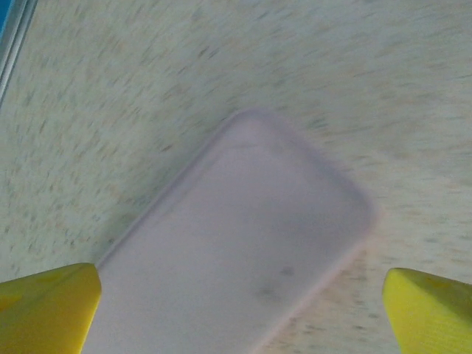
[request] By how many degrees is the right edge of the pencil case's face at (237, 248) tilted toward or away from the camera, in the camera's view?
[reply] 11 deg toward
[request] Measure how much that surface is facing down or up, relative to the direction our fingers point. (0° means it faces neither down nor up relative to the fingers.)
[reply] 31 deg up
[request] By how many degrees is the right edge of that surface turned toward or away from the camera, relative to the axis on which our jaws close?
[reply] 10 deg toward
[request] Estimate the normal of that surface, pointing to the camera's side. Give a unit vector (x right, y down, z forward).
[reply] (-0.19, -0.06, -0.98)
